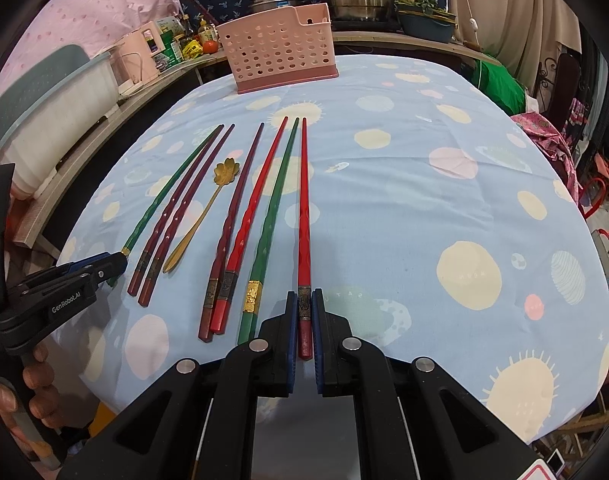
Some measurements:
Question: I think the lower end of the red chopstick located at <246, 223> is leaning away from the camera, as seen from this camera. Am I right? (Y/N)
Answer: N

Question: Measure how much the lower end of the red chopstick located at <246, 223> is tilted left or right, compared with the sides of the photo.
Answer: Left by 18°.

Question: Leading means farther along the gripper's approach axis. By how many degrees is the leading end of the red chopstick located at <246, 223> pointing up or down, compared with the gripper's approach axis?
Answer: Up by 41°.

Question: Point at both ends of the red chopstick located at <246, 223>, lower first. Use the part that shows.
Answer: <216, 333> and <286, 116>

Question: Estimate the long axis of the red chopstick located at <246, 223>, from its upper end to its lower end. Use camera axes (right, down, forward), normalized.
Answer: (-0.12, 0.82, -0.56)

